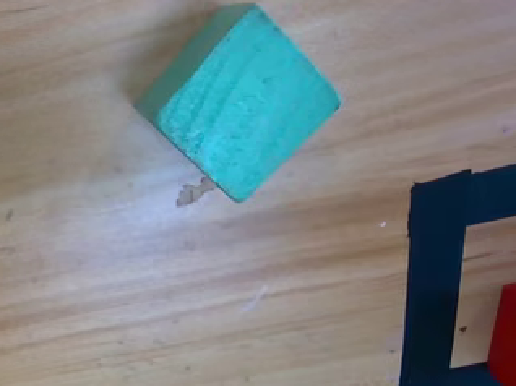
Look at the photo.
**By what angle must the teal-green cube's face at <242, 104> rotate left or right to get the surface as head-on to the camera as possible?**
Turn it 15° left.

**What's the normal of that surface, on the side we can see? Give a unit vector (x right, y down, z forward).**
x=0.28, y=0.21, z=-0.94

